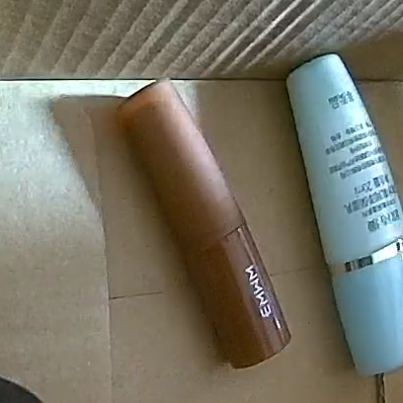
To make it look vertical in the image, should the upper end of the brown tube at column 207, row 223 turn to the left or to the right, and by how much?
turn it to the right by 23°
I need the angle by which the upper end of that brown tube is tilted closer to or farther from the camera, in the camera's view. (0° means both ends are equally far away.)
closer to the camera by 4°
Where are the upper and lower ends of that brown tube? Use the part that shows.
column 143, row 89 and column 260, row 361
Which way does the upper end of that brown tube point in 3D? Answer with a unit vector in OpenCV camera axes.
x=-0.44, y=-0.90, z=-0.02
